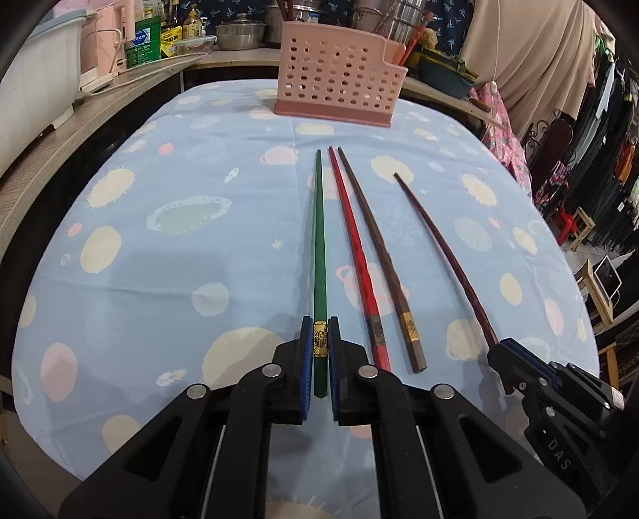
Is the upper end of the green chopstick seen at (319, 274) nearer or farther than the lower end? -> Farther.
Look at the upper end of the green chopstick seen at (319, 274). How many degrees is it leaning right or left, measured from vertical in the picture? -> 1 degree left.
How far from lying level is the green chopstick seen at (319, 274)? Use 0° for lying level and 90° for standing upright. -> 5 degrees.
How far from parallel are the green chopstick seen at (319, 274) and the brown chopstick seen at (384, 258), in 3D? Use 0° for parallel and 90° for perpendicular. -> 11 degrees.
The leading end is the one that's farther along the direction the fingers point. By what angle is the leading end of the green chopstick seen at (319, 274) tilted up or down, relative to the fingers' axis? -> 35 degrees up.
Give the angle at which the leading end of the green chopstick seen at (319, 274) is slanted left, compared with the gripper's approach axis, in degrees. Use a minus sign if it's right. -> 0
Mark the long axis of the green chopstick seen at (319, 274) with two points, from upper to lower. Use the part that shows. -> (318, 149) and (321, 397)
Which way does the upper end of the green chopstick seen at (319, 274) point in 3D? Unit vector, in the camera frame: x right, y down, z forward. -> [-0.01, -0.77, 0.64]
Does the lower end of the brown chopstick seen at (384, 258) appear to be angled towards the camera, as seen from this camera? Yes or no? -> Yes.
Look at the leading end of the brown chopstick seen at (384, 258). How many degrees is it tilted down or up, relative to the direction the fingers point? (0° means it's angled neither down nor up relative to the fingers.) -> 40 degrees up.
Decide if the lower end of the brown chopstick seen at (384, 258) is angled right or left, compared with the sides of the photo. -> Right.
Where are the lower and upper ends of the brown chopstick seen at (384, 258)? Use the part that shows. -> (421, 371) and (338, 147)
